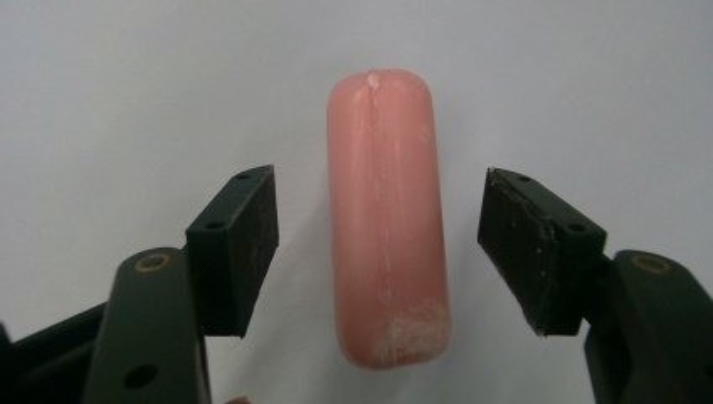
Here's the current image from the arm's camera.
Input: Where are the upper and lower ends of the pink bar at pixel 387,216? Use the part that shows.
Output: 377,70 and 397,367
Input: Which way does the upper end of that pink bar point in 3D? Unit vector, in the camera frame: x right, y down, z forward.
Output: [-0.05, -0.99, 0.16]
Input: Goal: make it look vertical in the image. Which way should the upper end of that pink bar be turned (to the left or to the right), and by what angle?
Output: Turn it 4° right.
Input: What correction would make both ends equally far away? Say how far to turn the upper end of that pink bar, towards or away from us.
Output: Turn it 8° towards us.
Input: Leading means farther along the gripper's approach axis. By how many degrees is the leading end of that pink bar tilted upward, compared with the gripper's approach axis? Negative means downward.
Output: 63
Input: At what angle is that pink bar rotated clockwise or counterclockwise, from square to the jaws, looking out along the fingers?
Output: 3° CCW.
